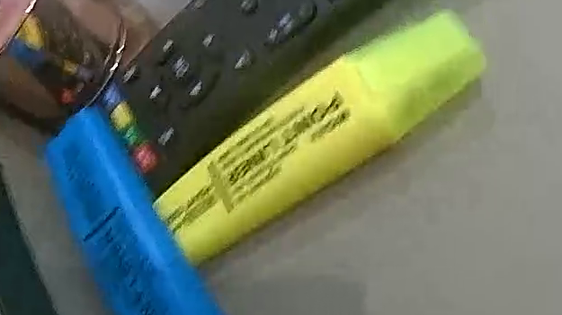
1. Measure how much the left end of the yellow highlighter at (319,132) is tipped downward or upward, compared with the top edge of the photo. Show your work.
Ends: left (176,243); right (471,32)
Result: Downward by 36 degrees.
